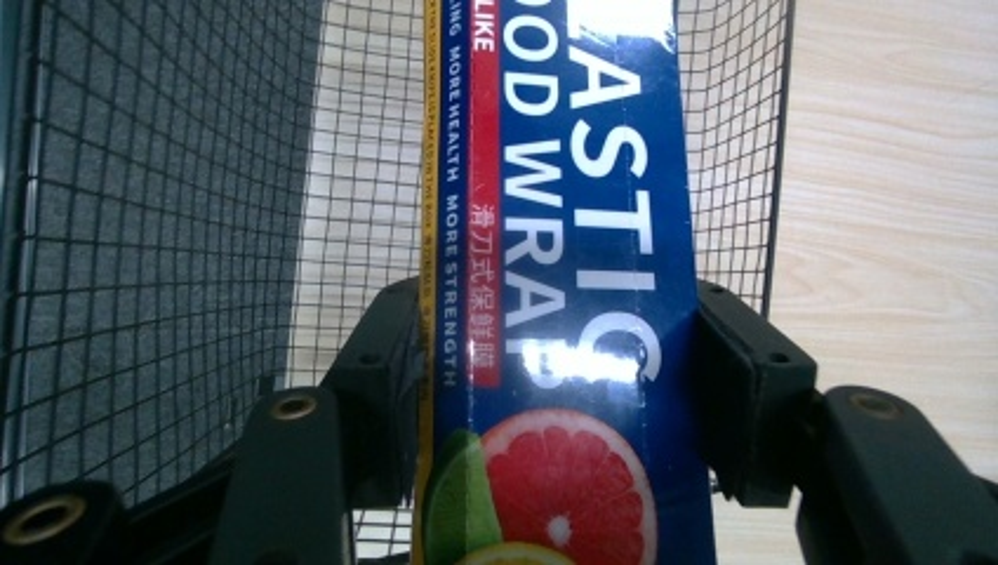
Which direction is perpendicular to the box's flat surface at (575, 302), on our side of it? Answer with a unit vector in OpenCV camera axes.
x=0.19, y=-0.21, z=-0.96
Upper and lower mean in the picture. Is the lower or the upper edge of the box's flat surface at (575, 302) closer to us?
Lower.
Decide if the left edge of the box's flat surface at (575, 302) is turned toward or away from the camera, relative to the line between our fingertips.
Toward.
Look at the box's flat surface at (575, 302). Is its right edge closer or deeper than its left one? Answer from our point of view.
Deeper.
